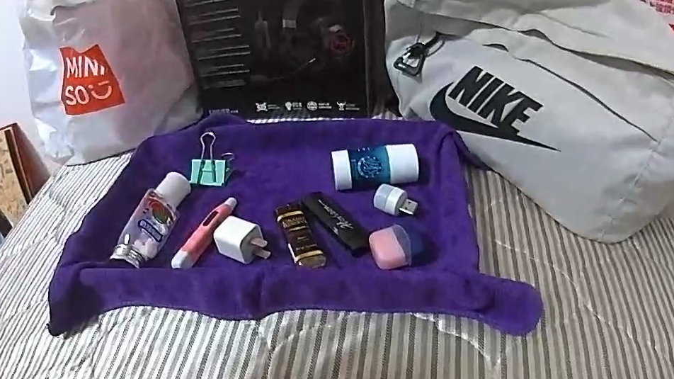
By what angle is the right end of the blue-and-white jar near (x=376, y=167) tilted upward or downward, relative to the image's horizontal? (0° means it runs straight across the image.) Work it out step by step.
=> Ends: right (x=420, y=163); left (x=332, y=172)
Result: 5° upward.
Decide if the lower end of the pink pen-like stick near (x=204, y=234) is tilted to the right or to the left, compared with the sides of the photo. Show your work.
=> Ends: lower (x=176, y=270); upper (x=232, y=198)
Result: To the left.
